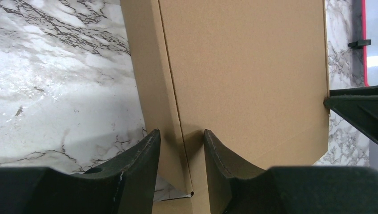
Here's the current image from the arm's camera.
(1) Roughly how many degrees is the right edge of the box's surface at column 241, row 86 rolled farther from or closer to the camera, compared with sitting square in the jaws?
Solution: 34 degrees farther from the camera.
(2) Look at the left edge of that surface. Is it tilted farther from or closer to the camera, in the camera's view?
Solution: Closer to the camera.
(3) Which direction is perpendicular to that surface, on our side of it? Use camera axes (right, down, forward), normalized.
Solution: [0.55, 0.03, -0.83]
